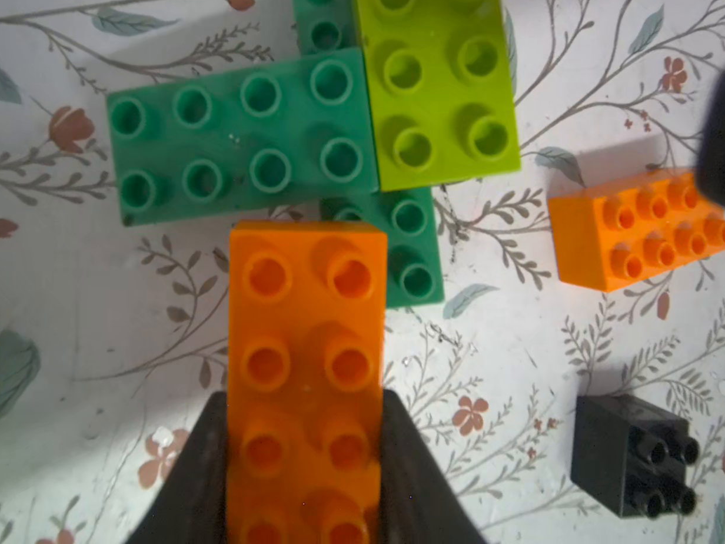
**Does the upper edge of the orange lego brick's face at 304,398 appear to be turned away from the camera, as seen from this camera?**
No

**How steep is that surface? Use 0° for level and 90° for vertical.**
11°

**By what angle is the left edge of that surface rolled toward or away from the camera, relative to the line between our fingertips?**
3° toward

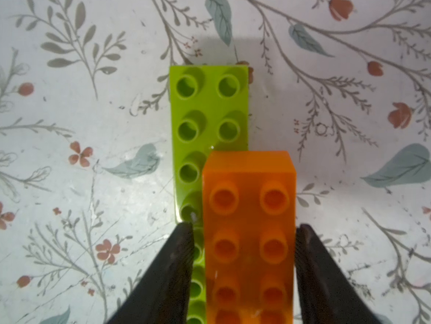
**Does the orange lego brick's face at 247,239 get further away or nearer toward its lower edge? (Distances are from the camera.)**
Further away

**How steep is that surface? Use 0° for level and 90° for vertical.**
1°

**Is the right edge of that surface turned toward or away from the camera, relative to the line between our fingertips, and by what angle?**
0°

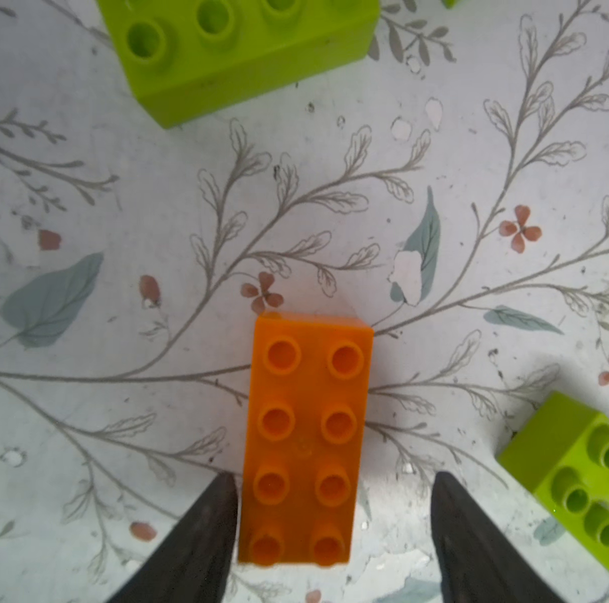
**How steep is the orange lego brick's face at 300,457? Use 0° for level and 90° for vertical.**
2°

